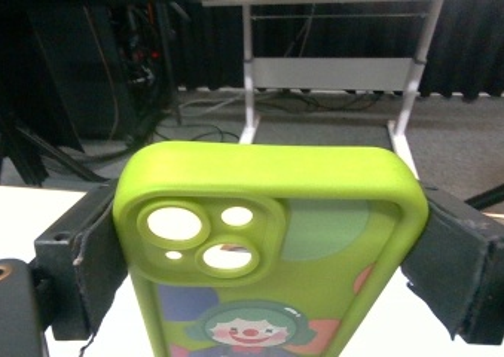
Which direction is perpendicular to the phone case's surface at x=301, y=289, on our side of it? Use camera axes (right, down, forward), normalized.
(0.08, 0.60, -0.80)

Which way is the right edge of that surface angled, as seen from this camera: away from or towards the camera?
away

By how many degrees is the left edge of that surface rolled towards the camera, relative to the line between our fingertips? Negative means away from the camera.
1

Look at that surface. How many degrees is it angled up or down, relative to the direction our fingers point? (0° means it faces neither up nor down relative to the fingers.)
19 degrees down

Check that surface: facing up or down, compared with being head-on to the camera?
down

